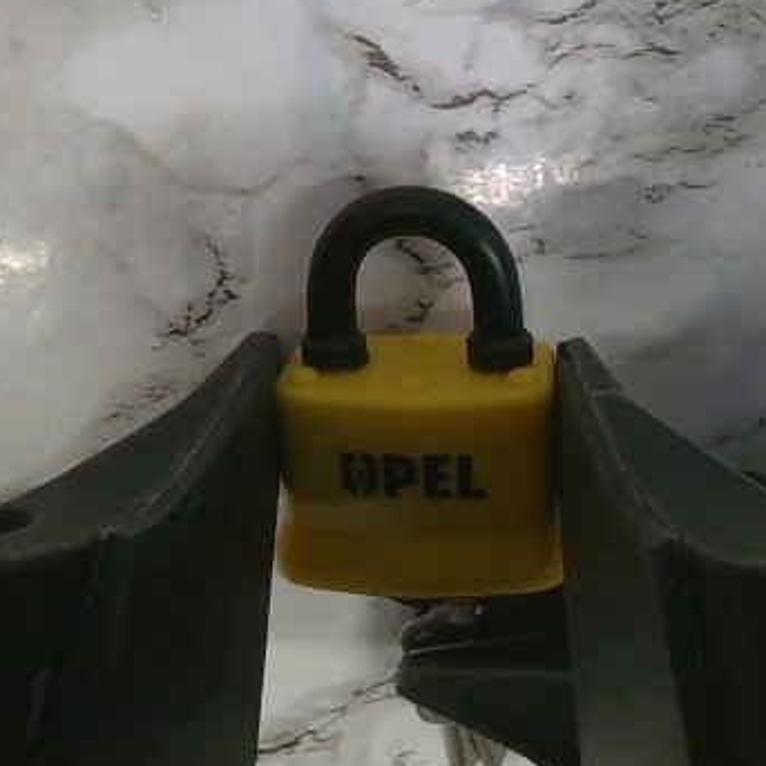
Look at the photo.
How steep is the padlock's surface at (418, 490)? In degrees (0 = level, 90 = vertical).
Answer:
18°
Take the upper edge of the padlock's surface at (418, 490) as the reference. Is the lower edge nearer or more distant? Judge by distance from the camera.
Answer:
More distant
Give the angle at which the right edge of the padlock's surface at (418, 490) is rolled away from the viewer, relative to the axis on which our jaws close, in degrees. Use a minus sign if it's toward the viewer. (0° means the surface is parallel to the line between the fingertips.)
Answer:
-2
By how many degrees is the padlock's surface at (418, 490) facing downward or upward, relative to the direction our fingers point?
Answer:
33° up
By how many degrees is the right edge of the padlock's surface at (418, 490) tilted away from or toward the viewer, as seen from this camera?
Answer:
6° toward
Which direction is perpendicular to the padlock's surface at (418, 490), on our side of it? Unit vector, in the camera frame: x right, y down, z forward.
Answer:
[-0.12, 0.43, -0.89]
